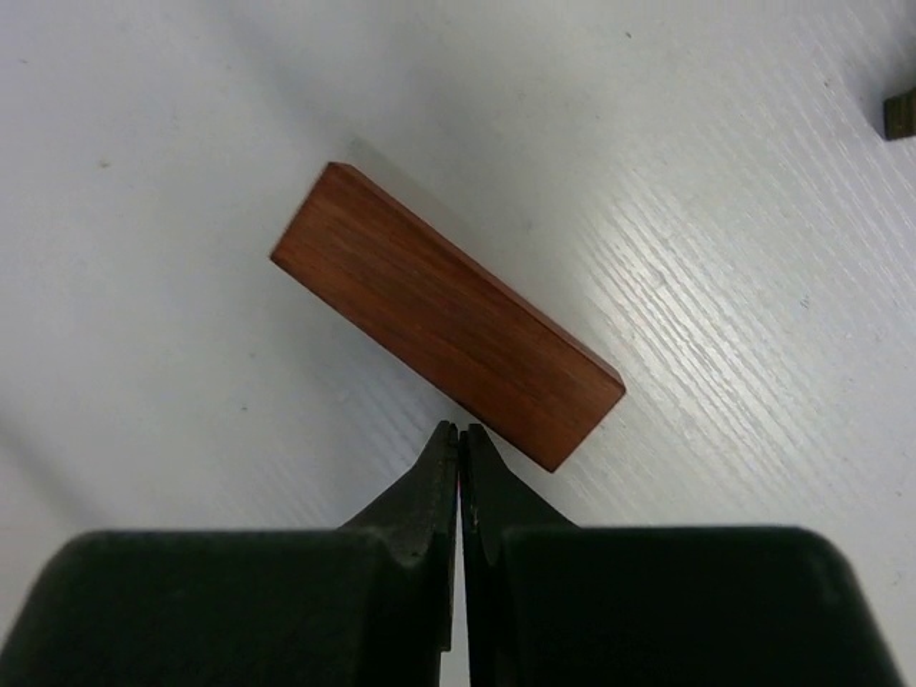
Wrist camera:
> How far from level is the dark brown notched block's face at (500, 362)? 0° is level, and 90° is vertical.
4 degrees
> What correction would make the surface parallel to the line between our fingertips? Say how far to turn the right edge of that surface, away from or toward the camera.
turn it 3 degrees away from the camera
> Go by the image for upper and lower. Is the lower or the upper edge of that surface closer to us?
upper
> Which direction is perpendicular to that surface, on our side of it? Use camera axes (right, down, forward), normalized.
[-0.06, 0.21, -0.98]
